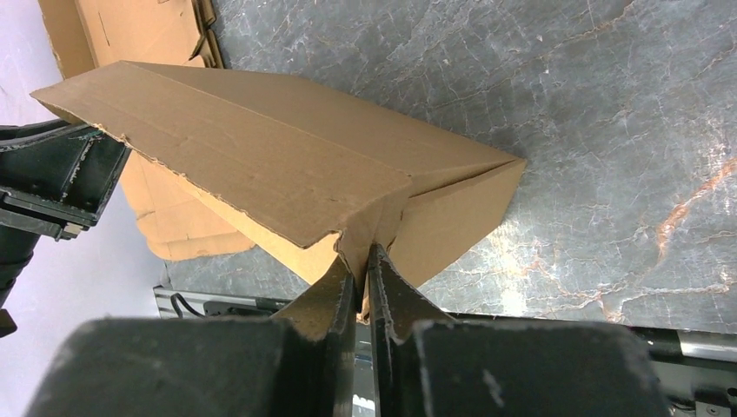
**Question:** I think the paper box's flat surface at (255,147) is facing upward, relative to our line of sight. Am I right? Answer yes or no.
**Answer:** Yes.

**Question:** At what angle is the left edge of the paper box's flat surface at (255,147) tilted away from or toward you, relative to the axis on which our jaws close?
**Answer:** 4° away.

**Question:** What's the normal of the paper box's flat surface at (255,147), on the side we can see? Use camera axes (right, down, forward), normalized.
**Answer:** [-0.07, -0.77, -0.63]

